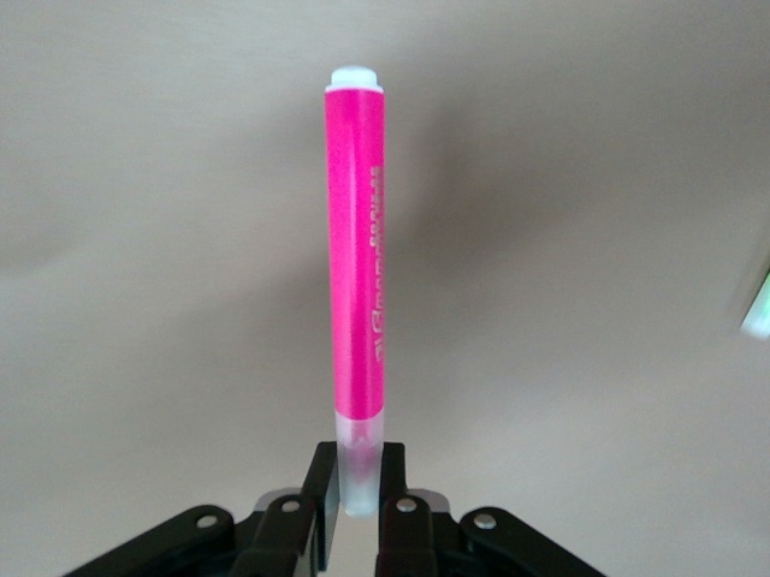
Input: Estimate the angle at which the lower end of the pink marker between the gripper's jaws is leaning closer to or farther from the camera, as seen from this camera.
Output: farther from the camera by 18 degrees
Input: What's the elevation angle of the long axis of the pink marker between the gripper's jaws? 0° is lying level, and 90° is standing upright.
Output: 13 degrees
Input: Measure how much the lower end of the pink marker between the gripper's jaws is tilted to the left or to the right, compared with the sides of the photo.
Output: to the right by 2 degrees
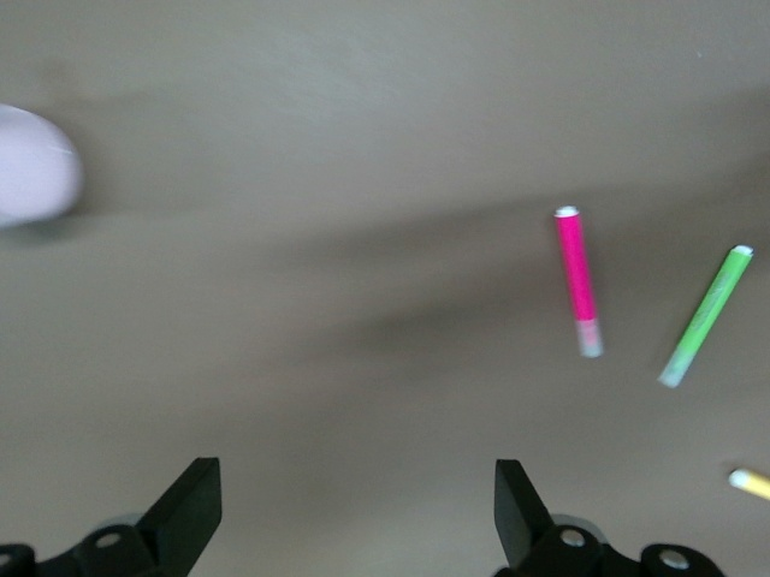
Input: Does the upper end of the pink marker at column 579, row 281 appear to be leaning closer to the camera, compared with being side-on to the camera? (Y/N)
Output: Y
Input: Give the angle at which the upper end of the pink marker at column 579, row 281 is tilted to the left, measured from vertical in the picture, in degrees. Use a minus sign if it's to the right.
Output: 11
